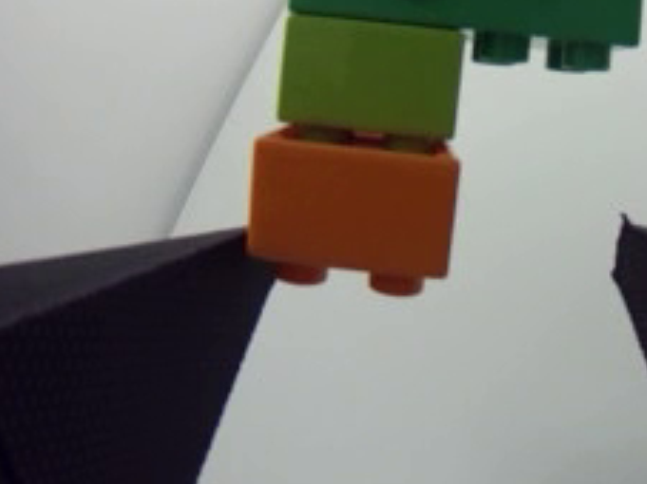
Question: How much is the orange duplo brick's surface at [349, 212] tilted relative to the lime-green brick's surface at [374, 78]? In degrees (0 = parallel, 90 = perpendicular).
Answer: 1 deg.

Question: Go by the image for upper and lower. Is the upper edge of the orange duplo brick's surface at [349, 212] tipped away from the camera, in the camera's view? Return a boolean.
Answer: False

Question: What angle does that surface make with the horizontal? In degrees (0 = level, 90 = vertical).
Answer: 60 deg.

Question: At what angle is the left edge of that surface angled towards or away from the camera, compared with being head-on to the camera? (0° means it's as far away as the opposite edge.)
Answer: 6 deg away.

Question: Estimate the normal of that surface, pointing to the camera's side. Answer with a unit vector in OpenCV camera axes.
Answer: [-0.14, 0.23, -0.96]

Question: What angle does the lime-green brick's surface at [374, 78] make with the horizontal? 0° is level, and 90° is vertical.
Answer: 60 deg.

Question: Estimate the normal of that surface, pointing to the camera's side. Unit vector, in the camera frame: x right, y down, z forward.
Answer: [-0.12, 0.23, -0.97]

